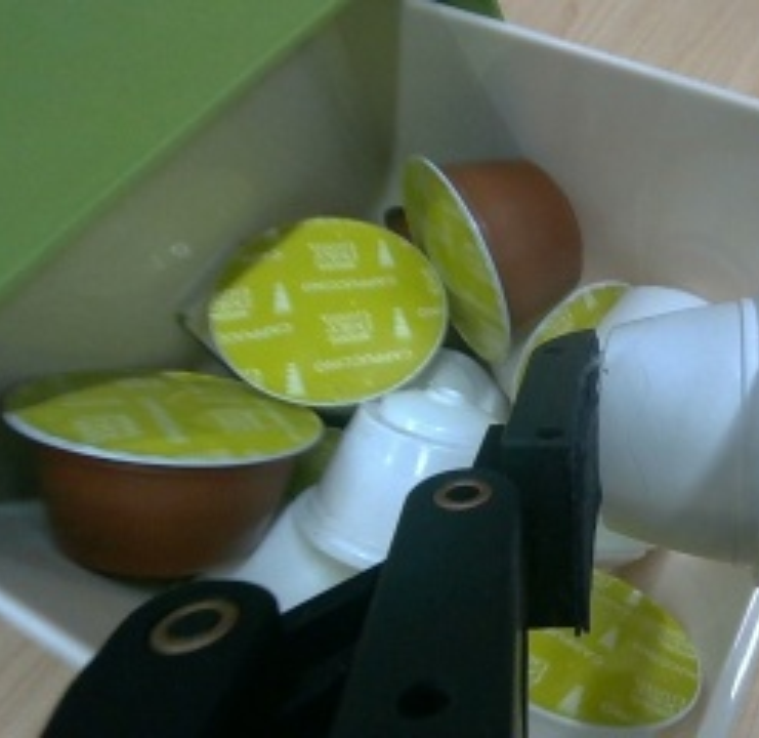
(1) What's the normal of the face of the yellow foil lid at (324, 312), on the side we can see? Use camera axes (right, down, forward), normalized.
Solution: [0.00, -0.46, -0.89]
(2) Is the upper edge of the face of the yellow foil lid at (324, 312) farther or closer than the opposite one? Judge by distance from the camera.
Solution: Farther
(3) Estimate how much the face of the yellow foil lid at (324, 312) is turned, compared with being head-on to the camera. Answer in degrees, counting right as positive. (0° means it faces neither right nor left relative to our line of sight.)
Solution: -4
